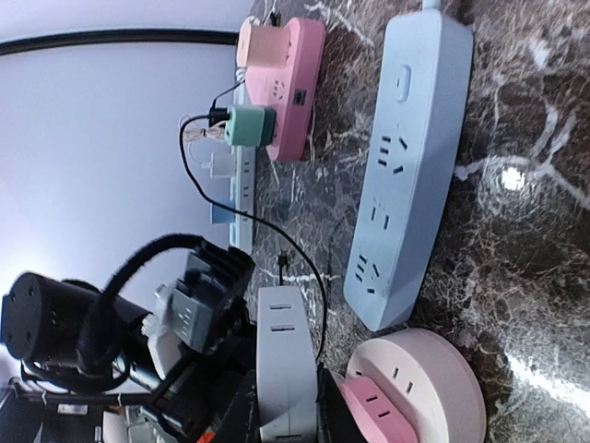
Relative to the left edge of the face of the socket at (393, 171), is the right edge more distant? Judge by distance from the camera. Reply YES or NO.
NO
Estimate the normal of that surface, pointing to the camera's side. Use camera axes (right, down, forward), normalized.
[-0.93, 0.03, -0.36]
